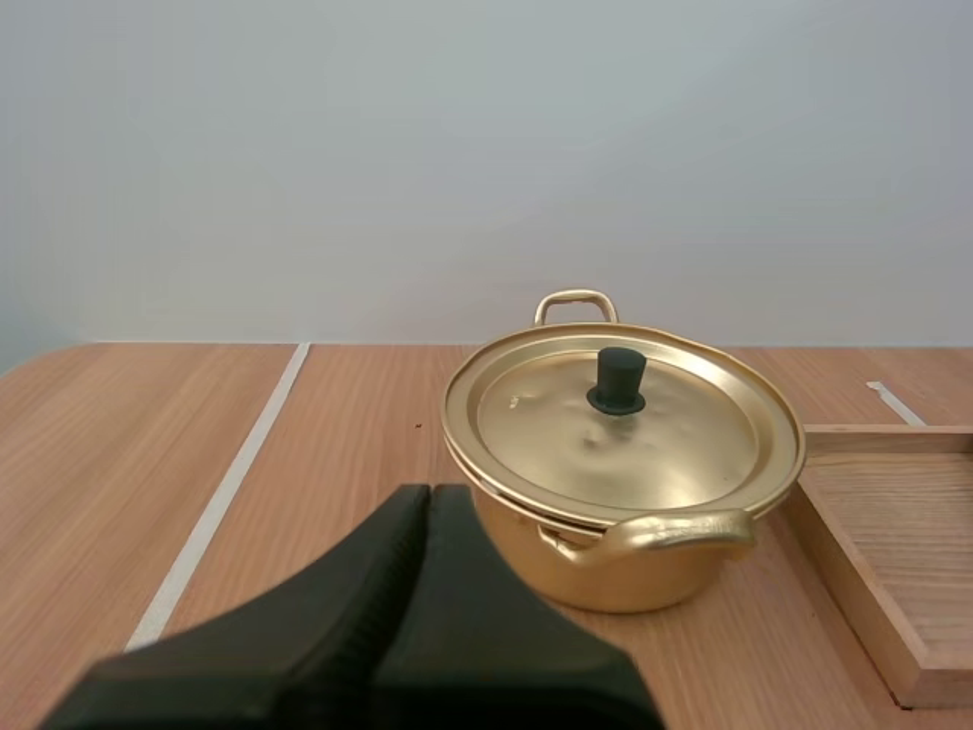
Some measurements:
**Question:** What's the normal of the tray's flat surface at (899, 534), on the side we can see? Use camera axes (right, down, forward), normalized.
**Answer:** [0.00, -0.87, -0.49]

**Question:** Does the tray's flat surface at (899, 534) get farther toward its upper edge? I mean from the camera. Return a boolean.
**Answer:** true

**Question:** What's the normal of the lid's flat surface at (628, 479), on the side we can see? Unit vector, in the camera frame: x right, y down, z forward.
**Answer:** [0.00, -0.86, -0.51]

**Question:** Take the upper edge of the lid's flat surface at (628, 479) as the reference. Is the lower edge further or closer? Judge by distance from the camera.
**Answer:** closer

